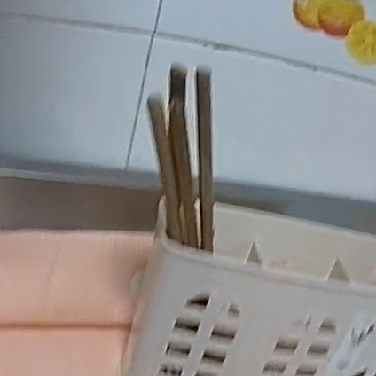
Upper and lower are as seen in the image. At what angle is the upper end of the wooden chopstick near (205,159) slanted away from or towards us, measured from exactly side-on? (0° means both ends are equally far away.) Towards us by 38 degrees.
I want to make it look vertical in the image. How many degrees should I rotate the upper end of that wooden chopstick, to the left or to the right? Turn it to the right by 1 degree.
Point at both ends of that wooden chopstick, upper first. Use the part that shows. (202,67) and (206,251)
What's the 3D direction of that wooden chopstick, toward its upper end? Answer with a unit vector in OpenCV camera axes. x=-0.03, y=-0.77, z=-0.64
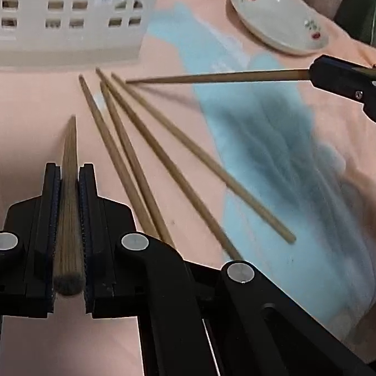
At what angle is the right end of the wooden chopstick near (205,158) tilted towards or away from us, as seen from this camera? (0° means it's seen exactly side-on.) Towards us by 6 degrees.
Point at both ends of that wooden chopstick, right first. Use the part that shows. (294,242) and (112,75)
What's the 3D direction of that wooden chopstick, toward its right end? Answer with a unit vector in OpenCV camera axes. x=0.72, y=0.69, z=-0.08
